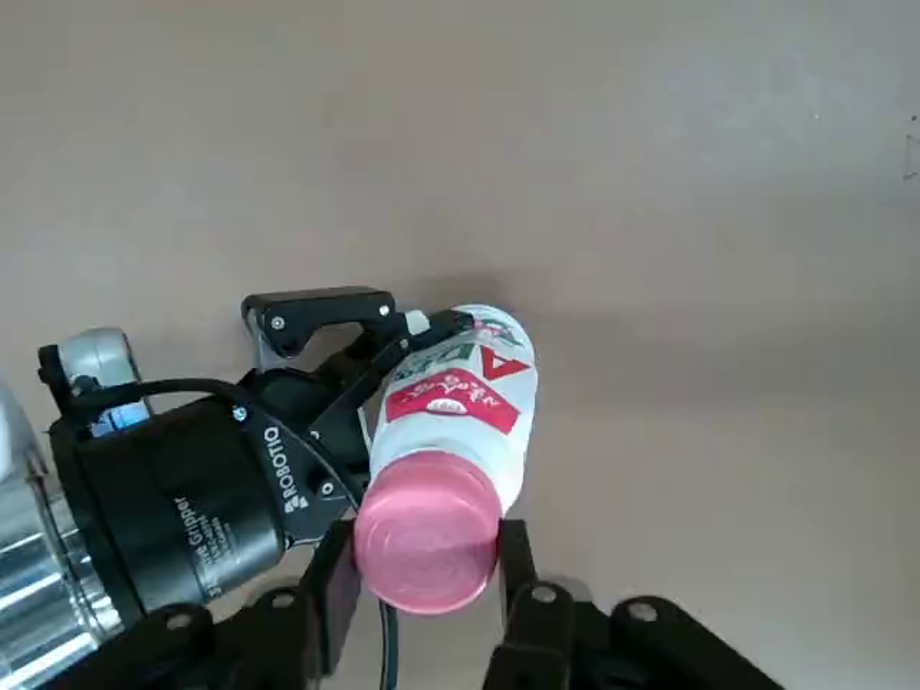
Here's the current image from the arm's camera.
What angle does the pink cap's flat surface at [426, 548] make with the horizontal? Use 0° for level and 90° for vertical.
9 degrees.
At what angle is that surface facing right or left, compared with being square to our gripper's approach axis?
Left by 1 degree.
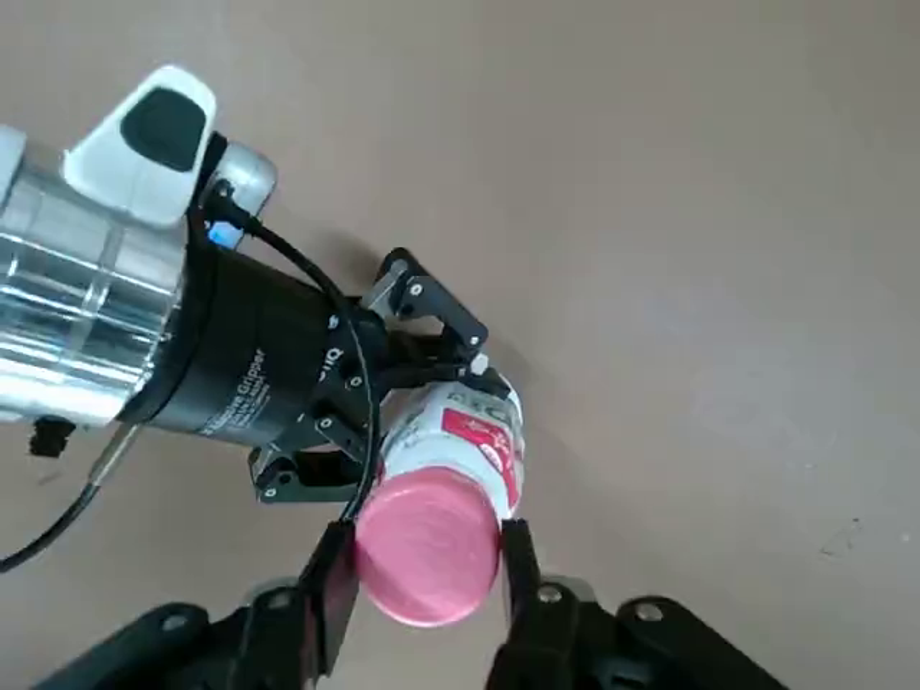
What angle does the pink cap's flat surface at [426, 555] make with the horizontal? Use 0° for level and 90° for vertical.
6 degrees.
